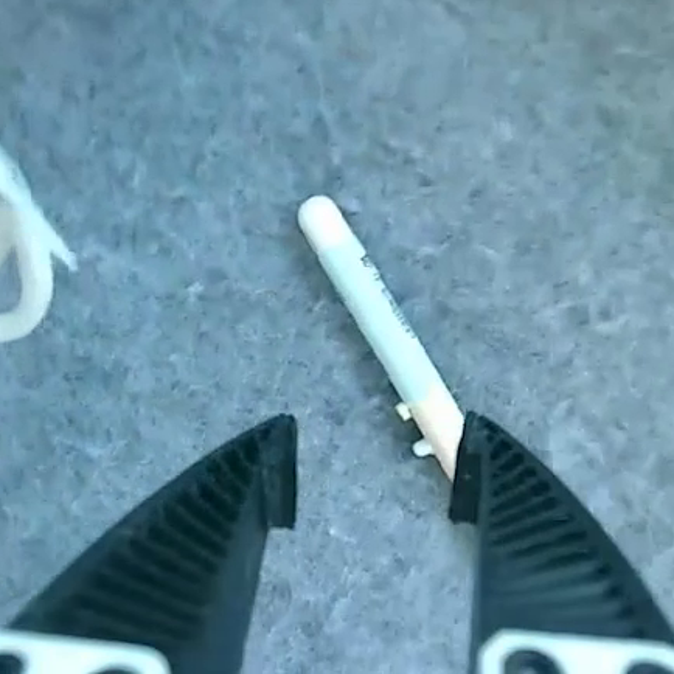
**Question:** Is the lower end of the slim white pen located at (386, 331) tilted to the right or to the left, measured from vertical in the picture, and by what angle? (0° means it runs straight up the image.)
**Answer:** right by 31 degrees

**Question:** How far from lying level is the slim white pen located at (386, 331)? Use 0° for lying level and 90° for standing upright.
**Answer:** 2 degrees

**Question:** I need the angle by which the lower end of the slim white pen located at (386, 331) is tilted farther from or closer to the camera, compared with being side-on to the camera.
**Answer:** farther by 2 degrees

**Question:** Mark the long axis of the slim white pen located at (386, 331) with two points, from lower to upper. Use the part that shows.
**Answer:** (469, 468) and (307, 199)

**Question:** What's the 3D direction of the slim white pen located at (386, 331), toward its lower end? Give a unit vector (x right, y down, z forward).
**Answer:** x=0.51, y=0.86, z=0.01

